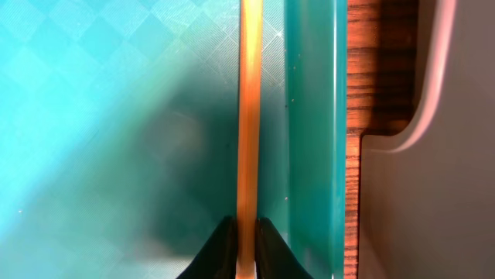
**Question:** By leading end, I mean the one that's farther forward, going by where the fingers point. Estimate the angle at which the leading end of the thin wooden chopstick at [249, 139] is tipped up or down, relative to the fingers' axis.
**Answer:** 72 degrees up

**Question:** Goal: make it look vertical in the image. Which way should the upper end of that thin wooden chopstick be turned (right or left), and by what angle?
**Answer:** Turn it 1 degree left

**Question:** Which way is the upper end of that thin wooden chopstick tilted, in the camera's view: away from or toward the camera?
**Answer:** Toward the camera

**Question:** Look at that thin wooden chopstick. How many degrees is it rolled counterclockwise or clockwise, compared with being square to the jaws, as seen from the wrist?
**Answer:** 1 degree clockwise

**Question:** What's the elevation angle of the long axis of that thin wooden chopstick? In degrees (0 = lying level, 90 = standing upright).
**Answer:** 1 degree

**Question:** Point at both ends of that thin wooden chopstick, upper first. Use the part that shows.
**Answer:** [252, 0] and [245, 278]

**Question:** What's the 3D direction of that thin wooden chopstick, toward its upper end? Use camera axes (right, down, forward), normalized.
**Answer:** x=0.02, y=-0.99, z=-0.12

